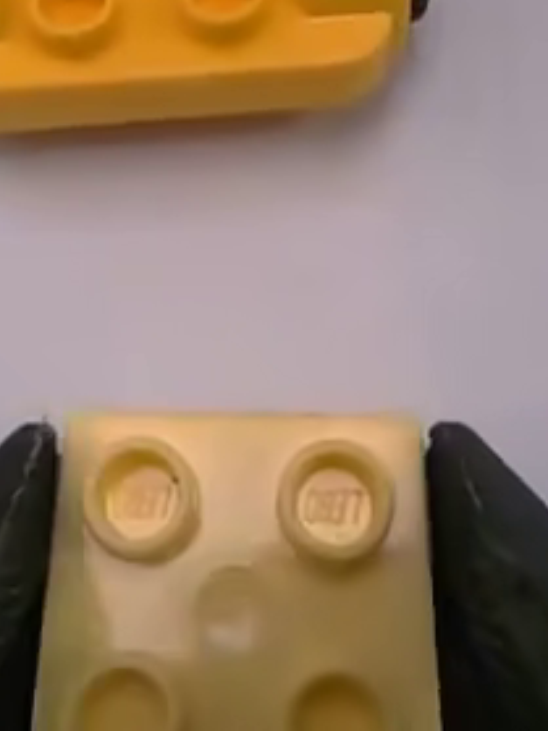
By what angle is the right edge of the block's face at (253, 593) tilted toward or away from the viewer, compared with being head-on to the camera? Toward the viewer by 1 degree
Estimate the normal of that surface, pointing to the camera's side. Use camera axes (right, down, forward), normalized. [0.00, -0.16, -0.99]
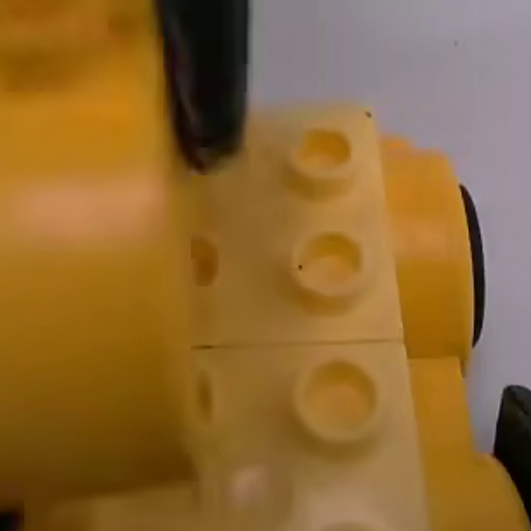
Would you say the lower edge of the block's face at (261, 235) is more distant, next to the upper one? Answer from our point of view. Nope
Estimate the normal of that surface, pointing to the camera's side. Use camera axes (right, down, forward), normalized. [-0.10, -0.48, -0.87]
